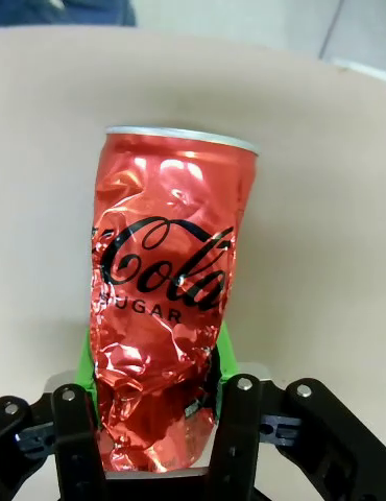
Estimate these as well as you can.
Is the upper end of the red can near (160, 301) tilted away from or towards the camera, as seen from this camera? Towards the camera
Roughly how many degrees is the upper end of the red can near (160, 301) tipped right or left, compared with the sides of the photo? Right by 4°
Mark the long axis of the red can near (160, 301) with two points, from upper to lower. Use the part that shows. (172, 128) and (146, 473)
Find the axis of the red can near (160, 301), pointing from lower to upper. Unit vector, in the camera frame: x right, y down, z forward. x=0.08, y=-0.98, z=-0.16
